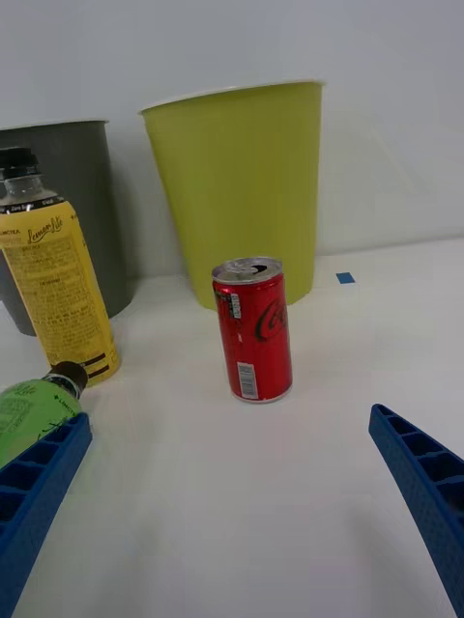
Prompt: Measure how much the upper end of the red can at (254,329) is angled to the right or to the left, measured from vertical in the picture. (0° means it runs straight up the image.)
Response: 7 degrees to the left

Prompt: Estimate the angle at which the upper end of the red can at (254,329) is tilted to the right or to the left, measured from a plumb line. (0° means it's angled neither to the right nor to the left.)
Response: 0 degrees

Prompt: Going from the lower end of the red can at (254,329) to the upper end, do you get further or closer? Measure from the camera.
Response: closer

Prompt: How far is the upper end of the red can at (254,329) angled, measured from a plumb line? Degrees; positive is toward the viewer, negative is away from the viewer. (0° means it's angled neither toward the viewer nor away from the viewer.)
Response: 0

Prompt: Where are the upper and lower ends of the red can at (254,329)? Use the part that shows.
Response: (245,258) and (263,401)

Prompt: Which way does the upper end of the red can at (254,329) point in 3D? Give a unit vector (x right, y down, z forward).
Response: x=-0.14, y=-0.90, z=-0.42

